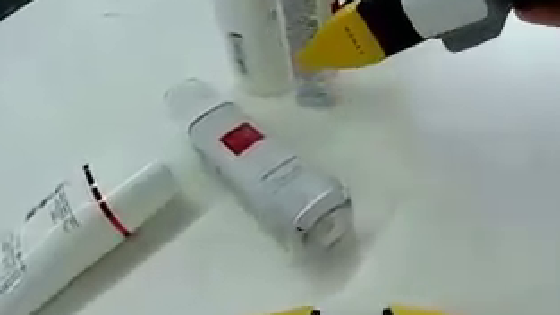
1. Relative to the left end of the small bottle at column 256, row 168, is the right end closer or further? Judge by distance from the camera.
closer
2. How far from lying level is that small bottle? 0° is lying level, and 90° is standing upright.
2 degrees
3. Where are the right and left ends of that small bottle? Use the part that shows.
column 342, row 246 and column 174, row 85
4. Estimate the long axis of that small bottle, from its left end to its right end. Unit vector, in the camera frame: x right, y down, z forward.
x=0.59, y=0.50, z=-0.64
